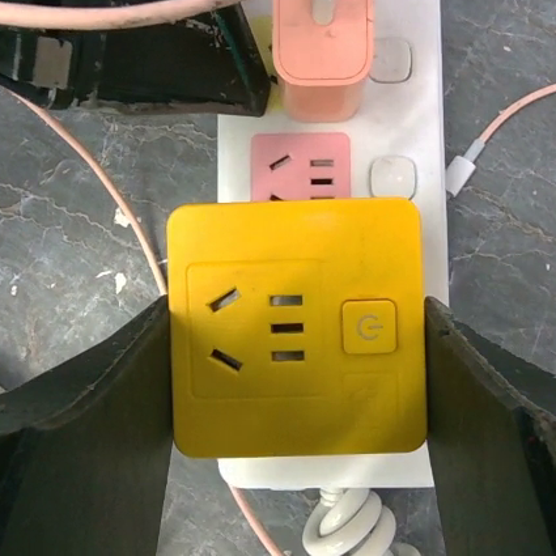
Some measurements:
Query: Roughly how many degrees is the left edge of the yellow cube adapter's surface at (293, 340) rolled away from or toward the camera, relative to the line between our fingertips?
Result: Toward the camera by 1°
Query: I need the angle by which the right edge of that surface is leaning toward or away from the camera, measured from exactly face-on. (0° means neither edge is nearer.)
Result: Toward the camera by 1°
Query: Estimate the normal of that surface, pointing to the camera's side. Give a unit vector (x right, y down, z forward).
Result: x=-0.04, y=0.04, z=-1.00
